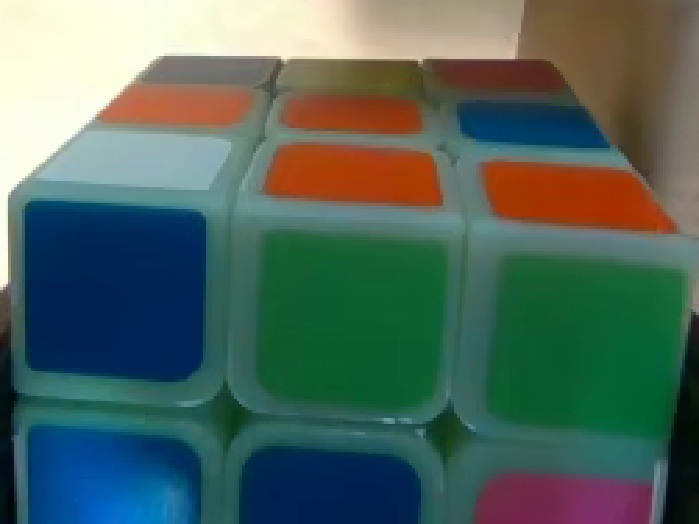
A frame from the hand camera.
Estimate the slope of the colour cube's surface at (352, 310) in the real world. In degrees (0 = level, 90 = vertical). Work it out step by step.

Normal (right, down, forward): [0.00, 0.40, -0.92]
Up: [-0.05, 0.46, -0.89]
Result: 5 degrees

